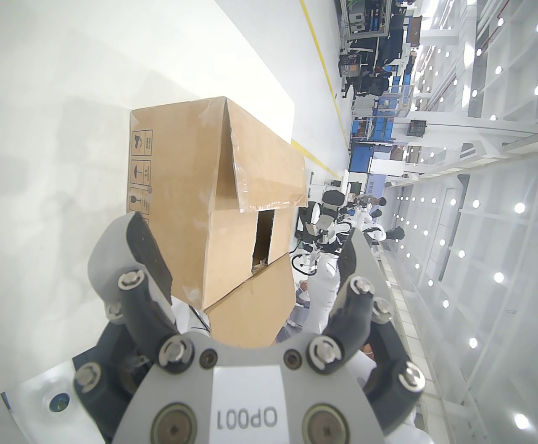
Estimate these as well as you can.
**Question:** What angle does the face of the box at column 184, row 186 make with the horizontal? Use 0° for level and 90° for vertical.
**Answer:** 90 degrees

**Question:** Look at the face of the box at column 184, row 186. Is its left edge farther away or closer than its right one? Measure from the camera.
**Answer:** farther away

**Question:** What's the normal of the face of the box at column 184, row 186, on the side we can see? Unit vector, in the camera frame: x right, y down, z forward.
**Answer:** (-0.41, 0.08, -0.91)

